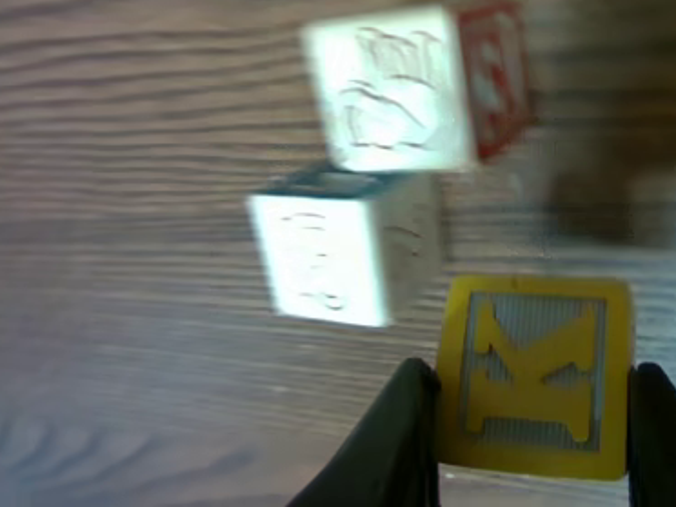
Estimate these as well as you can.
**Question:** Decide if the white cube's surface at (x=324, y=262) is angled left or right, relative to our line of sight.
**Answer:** Left

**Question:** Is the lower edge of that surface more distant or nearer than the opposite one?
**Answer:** More distant

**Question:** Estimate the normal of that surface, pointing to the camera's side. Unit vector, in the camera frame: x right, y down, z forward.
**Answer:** (-0.56, 0.42, -0.71)

